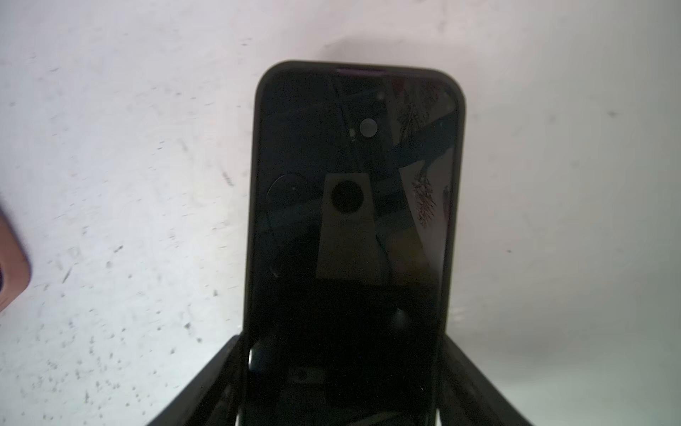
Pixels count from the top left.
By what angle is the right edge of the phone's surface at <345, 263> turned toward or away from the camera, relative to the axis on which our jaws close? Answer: 2° toward.
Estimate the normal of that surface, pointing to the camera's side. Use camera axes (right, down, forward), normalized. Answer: (-0.01, 0.02, -1.00)
